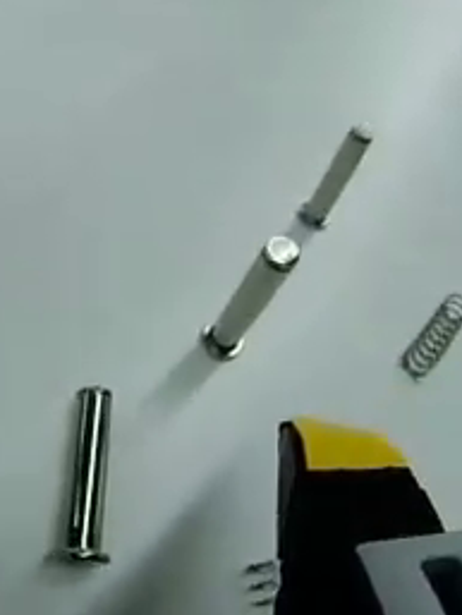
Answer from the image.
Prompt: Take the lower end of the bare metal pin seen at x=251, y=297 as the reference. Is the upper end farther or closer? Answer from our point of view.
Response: Closer

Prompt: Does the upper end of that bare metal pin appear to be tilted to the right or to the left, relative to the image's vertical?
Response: Right

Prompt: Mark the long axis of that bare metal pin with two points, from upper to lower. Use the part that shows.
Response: x=289, y=238 and x=211, y=355

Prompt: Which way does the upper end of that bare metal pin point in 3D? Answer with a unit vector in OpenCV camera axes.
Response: (0.33, -0.52, -0.79)

